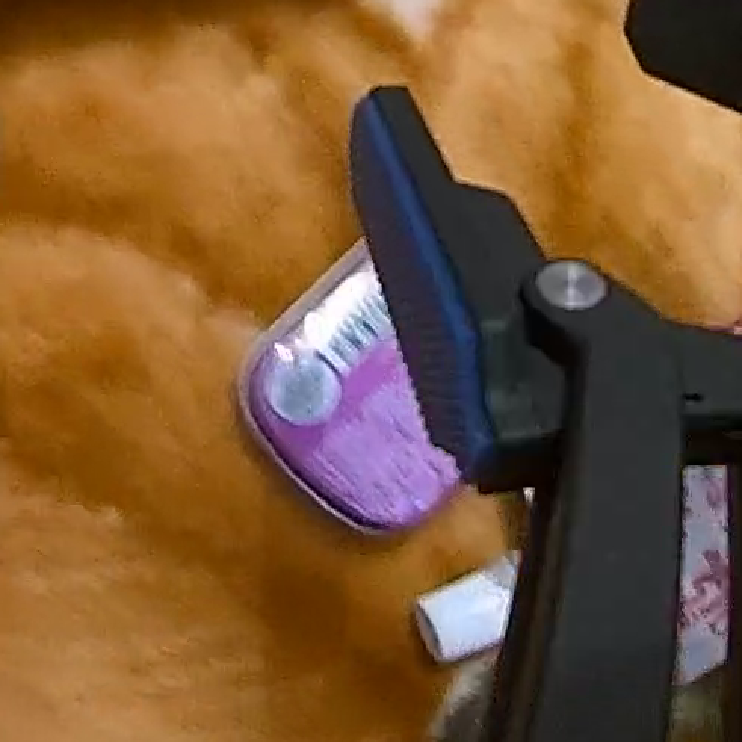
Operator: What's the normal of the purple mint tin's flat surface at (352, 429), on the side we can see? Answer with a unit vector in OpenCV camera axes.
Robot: [0.35, -0.04, -0.94]
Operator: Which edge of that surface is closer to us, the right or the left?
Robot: The left edge.
